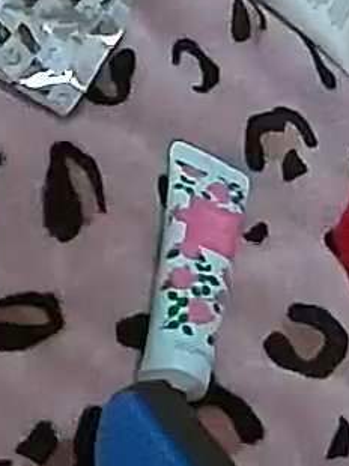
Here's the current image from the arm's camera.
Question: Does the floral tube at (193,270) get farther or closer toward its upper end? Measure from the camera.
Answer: Farther.

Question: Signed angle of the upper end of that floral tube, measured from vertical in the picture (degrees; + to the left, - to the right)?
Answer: -10

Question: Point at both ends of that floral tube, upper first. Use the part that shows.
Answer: (211,145) and (168,395)

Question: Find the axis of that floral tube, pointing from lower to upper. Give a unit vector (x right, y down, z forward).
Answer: [0.14, -0.75, 0.65]

